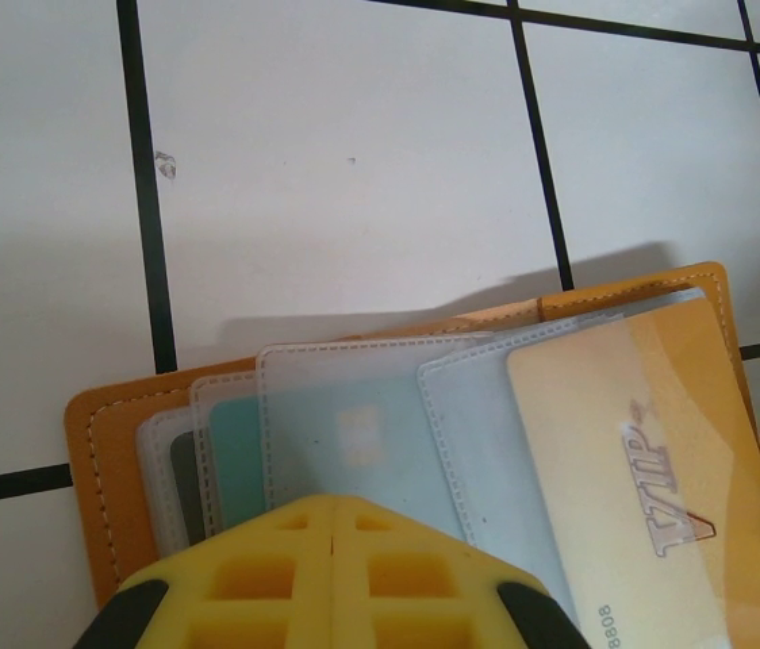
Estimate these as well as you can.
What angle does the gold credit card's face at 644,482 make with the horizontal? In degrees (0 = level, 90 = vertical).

7°

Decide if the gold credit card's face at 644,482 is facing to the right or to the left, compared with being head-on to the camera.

right

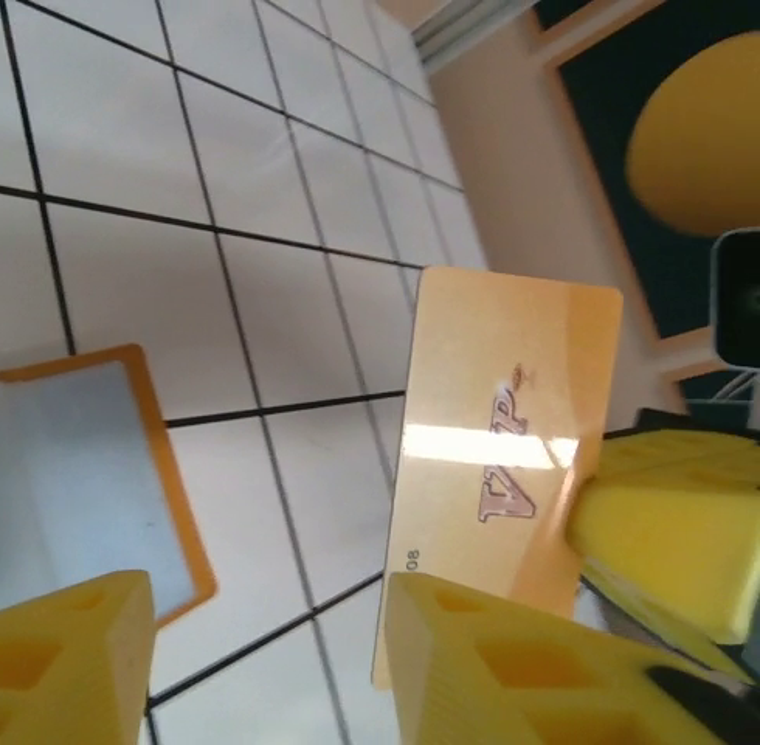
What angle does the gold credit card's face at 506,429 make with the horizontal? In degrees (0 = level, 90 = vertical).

39°

